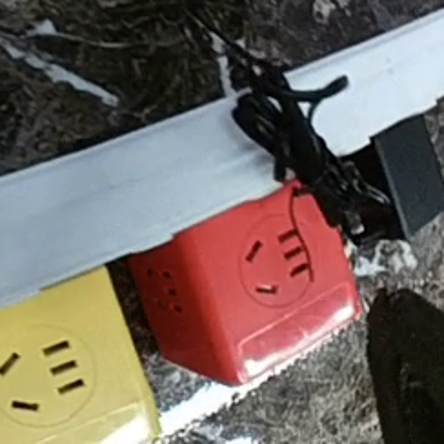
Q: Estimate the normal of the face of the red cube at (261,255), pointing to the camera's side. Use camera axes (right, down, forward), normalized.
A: [0.48, -0.04, -0.88]
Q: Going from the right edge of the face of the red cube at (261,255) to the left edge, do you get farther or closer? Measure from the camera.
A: Closer
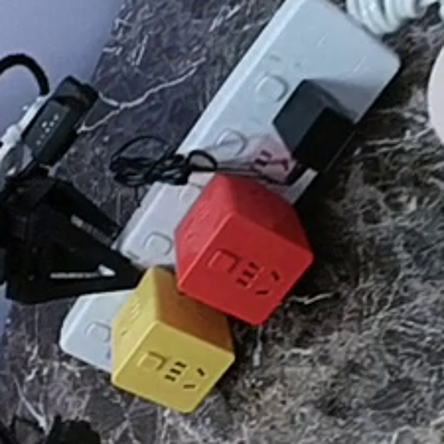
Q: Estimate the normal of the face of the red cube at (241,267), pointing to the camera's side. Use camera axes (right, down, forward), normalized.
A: [0.03, 0.47, -0.88]
